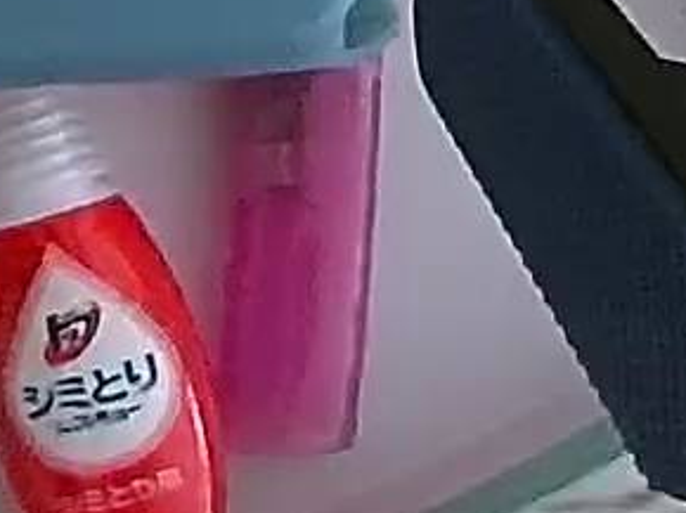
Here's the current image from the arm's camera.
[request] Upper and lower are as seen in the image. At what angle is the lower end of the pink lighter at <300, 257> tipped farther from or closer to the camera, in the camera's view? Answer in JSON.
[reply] {"direction": "farther", "degrees": 1}
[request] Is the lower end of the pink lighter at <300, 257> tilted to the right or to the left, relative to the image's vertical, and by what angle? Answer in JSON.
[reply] {"direction": "left", "degrees": 4}
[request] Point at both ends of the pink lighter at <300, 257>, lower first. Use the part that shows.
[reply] <281, 455> and <311, 57>
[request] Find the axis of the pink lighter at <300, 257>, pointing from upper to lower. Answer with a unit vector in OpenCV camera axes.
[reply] x=-0.03, y=1.00, z=0.02
